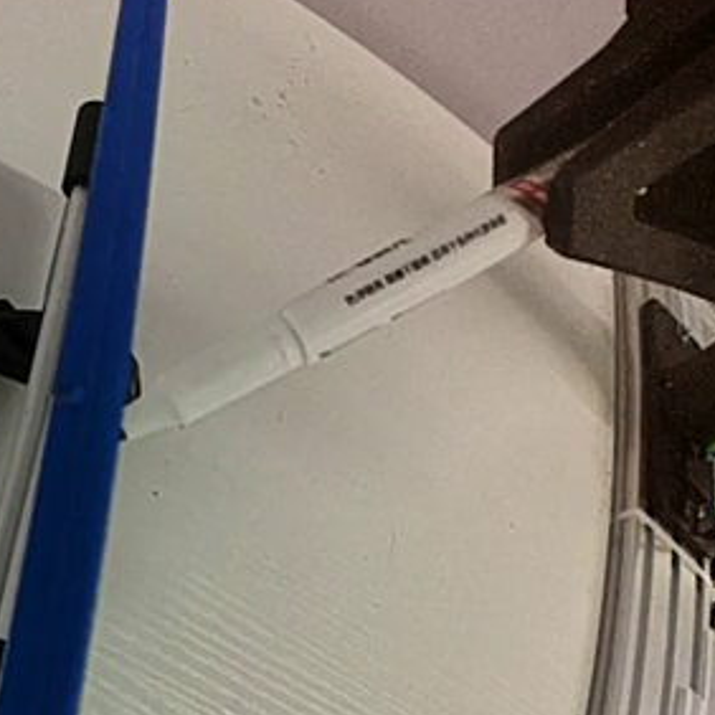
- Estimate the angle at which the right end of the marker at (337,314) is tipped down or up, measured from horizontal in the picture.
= Up by 29 deg
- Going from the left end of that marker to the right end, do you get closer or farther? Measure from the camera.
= Farther
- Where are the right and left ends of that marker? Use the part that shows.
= (551,194) and (124,434)
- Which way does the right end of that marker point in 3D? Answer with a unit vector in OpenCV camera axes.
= [0.85, -0.48, 0.24]
